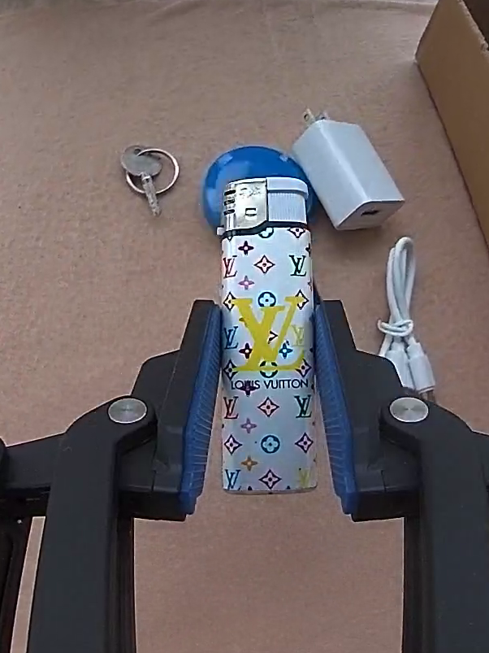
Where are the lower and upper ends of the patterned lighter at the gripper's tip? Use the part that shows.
(271,492) and (264,177)

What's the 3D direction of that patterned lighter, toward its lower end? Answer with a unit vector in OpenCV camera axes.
(0.01, 1.00, -0.09)

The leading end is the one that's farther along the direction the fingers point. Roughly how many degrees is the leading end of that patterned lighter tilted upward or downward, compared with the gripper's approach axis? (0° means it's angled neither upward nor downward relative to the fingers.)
53° upward

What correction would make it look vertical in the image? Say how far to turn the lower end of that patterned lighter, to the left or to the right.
turn it 1° to the left

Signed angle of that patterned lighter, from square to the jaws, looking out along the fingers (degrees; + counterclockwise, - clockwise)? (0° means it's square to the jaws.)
2

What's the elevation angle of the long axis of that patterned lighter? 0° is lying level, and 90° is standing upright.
12°

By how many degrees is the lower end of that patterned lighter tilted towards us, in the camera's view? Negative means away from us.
5

